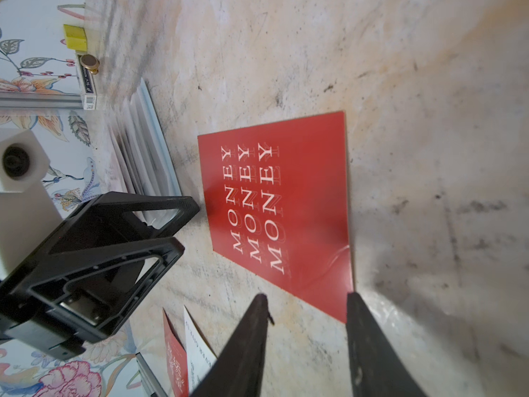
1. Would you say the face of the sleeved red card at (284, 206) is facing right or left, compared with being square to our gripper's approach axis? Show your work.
Normal (right, down, forward): x=-0.79, y=0.21, z=-0.58
Fingers: x=0.16, y=-0.52, z=0.84
Result: Left
